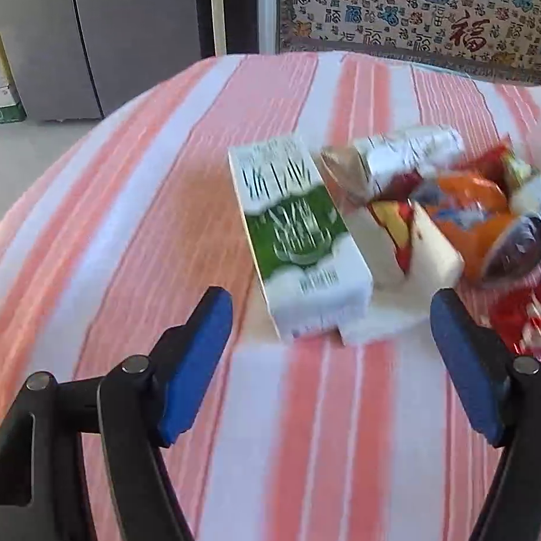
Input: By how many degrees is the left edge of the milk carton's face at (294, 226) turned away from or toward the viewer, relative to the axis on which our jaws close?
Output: away by 2 deg
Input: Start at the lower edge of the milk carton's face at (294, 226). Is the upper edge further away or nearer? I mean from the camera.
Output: further away
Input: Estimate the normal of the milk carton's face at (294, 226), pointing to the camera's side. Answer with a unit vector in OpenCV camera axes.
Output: x=-0.14, y=-0.54, z=-0.83
